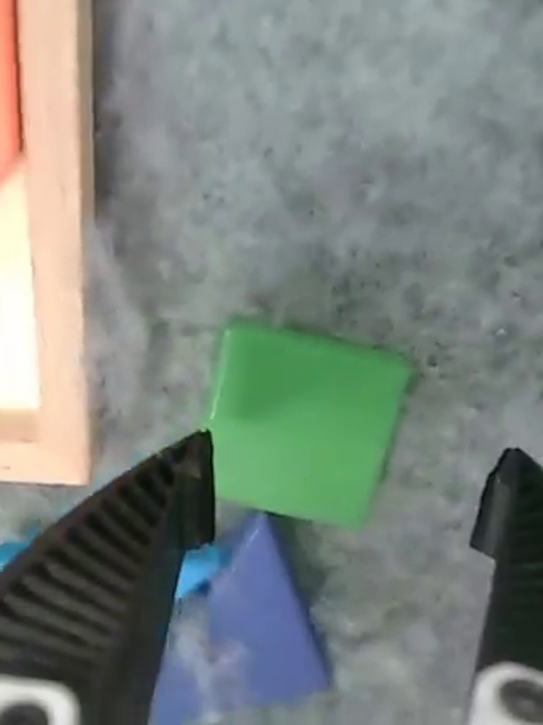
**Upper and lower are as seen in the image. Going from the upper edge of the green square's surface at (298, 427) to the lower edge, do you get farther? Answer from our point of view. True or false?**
true

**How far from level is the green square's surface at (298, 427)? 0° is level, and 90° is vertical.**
1°

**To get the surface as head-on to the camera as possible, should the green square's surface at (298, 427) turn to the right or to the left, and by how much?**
0°

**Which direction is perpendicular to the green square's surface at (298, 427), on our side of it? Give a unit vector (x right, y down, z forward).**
[-0.03, 0.37, -0.93]

